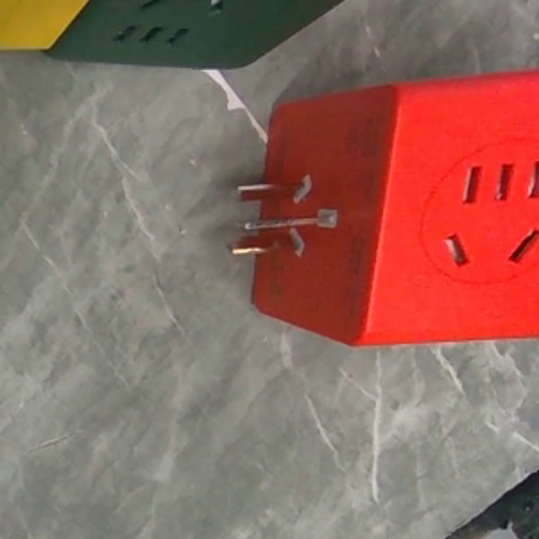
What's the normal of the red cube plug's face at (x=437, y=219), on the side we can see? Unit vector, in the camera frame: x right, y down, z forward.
x=0.43, y=0.13, z=-0.89

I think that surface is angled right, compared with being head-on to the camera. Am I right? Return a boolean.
True

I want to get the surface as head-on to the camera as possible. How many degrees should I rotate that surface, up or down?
Turn it up by 7°.

